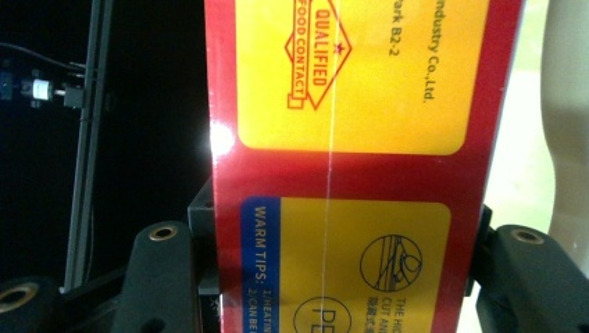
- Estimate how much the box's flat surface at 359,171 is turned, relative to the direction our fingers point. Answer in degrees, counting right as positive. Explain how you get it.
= Normal (right, down, forward): x=-0.05, y=0.26, z=-0.96
Fingers: x=-0.01, y=-0.29, z=0.96
Result: -3
